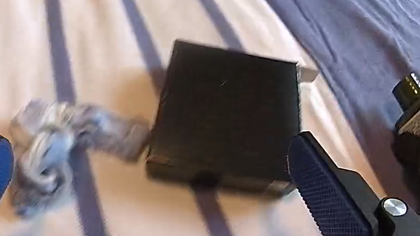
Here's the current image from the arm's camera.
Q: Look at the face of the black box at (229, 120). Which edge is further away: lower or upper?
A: Upper
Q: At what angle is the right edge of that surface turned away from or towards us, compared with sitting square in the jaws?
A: Away by 3 deg
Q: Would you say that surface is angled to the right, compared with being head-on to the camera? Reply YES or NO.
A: YES
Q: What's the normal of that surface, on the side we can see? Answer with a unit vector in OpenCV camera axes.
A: (0.20, -0.47, -0.86)
